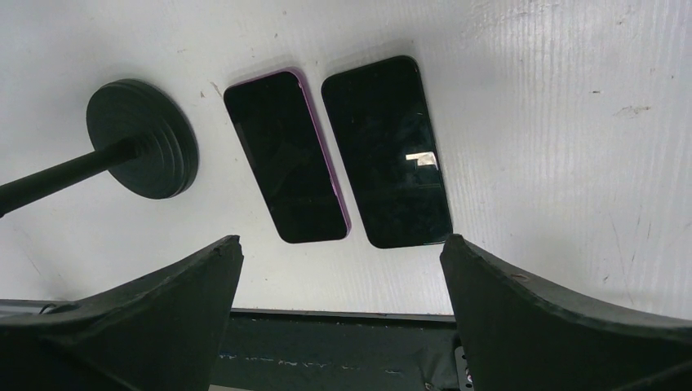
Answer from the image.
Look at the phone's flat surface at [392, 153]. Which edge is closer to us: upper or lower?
The upper edge
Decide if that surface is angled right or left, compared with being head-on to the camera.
Left
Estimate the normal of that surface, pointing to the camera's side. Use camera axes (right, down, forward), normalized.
x=-0.29, y=0.42, z=-0.86
